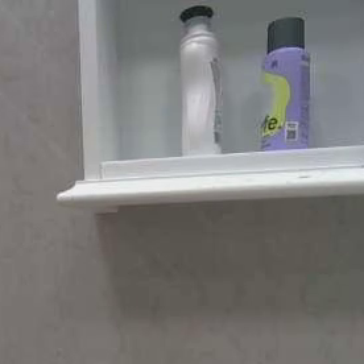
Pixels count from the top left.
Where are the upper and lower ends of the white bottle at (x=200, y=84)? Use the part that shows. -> (x=197, y=6) and (x=202, y=154)
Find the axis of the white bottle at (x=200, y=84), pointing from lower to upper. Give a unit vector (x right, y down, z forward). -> (-0.05, -0.98, 0.19)
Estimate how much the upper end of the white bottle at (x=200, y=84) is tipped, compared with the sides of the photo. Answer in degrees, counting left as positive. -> 2
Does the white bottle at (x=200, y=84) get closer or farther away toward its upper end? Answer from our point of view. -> farther away
